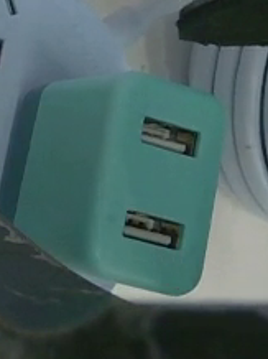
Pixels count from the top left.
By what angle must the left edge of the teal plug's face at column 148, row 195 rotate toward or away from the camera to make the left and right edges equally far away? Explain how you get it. Normal (right, down, forward): [0.47, 0.01, -0.88]
Result: turn it away from the camera by 29 degrees
